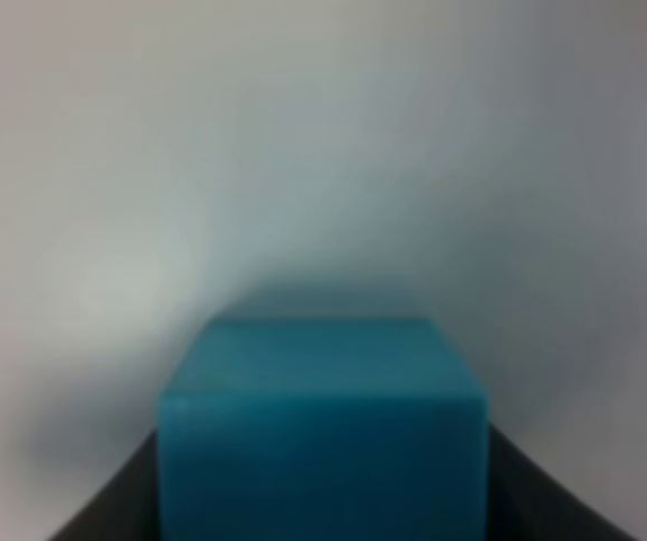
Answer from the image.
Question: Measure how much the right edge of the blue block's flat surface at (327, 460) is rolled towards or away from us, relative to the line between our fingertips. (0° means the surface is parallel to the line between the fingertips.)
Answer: 1 deg towards

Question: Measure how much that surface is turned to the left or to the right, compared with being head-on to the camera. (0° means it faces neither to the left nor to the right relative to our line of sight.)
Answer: 4 deg right

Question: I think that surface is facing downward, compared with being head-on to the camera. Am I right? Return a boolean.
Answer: true

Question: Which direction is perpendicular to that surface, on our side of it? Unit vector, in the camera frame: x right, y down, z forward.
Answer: [0.06, 0.17, -0.98]

